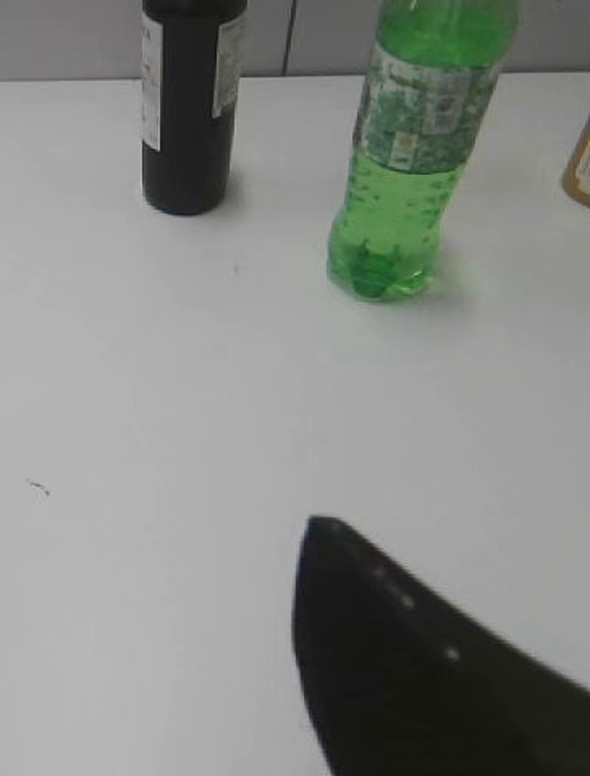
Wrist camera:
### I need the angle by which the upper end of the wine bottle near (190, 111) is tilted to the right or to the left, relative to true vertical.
left by 3 degrees

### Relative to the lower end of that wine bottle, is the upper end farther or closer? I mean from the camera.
closer

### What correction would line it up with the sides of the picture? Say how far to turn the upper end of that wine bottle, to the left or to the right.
turn it left by 3 degrees

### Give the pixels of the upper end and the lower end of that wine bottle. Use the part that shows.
(197, 0) and (184, 214)

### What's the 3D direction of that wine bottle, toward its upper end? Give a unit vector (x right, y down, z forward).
[0.15, -0.65, -0.74]

